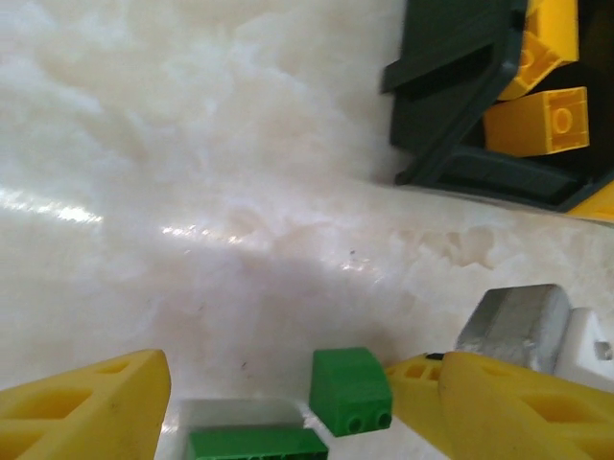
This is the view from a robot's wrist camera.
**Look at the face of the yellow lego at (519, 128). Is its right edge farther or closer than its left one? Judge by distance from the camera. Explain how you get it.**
Normal (right, down, forward): (-0.89, 0.20, -0.41)
Result: closer

